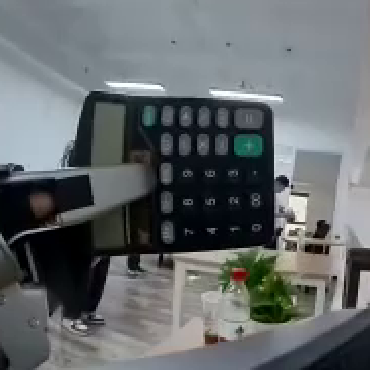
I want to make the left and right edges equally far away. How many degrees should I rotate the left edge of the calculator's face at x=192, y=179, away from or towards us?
Turn it 5 deg towards us.
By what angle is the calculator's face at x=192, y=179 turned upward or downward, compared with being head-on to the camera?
1 deg up.
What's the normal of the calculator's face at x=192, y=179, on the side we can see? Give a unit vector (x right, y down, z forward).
(-0.11, 0.00, -0.99)
